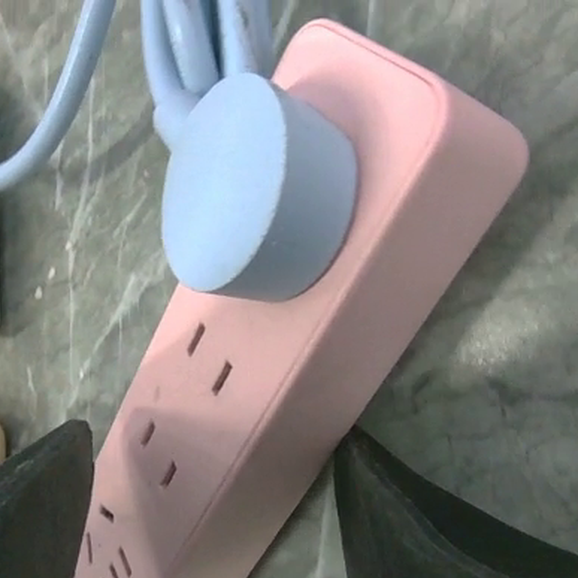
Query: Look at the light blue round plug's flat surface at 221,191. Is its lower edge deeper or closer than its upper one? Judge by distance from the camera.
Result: Closer
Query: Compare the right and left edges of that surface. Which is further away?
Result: Left
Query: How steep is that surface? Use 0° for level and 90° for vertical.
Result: 13 degrees
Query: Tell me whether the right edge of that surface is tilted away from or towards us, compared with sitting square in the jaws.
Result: Towards
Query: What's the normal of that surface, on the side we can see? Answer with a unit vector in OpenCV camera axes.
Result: (-0.70, -0.14, -0.70)
